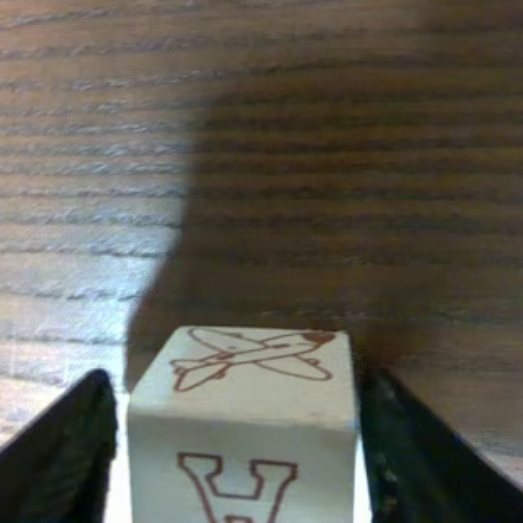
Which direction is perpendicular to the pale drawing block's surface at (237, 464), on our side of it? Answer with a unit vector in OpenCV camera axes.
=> (-0.08, 0.26, -0.96)
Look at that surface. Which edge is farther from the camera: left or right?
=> the left edge
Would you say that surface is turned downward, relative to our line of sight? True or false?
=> true
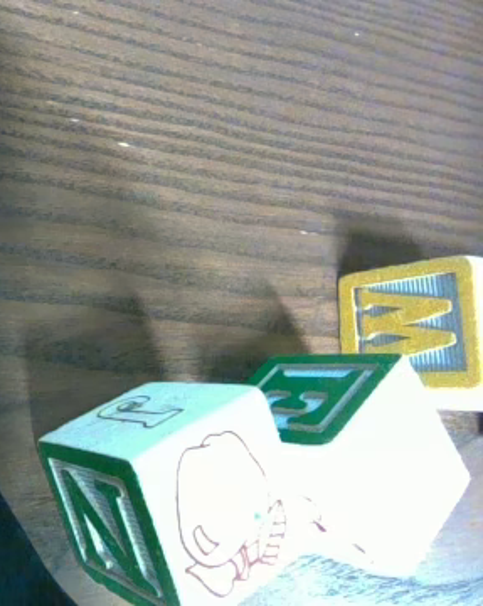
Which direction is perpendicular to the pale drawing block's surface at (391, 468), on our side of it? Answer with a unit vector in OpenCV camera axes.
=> (0.75, -0.09, -0.65)
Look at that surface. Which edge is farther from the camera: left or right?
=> the right edge
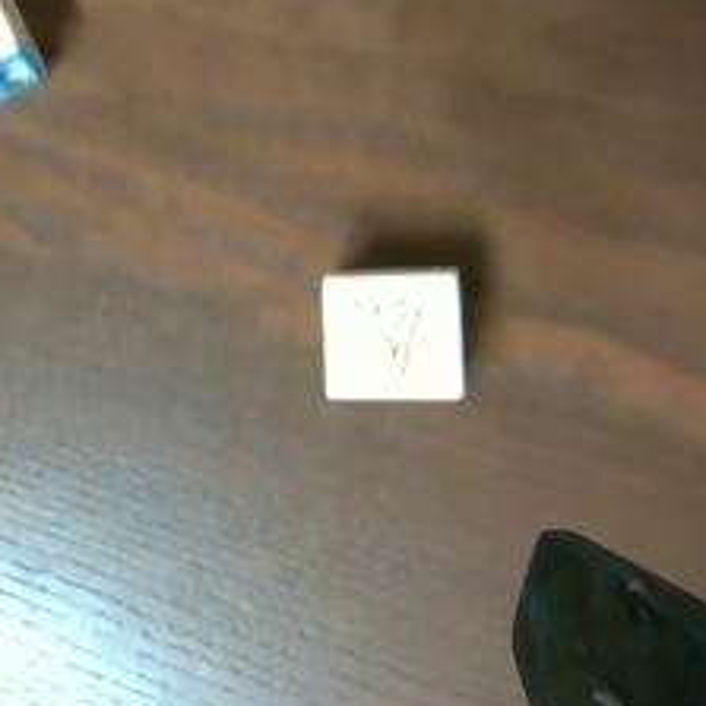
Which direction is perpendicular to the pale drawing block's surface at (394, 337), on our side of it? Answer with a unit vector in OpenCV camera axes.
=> (-0.05, 0.09, -0.99)
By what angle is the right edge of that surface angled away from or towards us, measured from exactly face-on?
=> towards us by 1 deg
